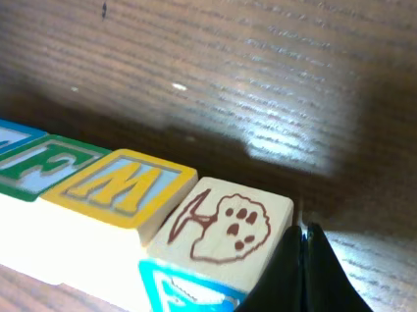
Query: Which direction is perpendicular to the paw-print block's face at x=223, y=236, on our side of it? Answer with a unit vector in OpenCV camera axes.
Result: (-0.10, -0.73, -0.68)
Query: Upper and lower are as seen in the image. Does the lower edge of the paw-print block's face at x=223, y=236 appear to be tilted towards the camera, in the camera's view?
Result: Yes
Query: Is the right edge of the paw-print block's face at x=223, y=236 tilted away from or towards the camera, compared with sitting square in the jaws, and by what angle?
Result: Away from the camera by 4°
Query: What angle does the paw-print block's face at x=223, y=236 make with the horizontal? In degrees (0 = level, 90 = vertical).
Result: 63°
